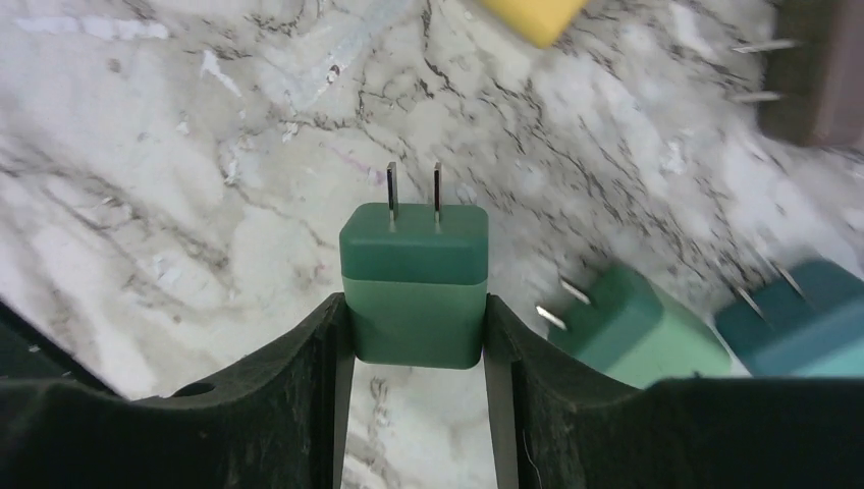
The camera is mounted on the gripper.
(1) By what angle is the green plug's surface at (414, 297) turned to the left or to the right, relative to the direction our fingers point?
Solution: to the left by 6°
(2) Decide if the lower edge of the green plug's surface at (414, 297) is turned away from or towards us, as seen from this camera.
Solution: away from us
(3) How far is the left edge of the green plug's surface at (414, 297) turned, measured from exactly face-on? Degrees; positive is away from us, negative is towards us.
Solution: 9
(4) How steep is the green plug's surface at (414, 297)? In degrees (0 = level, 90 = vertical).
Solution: 3°
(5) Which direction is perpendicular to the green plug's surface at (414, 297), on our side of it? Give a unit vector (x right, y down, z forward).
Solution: (-0.10, 0.41, -0.91)
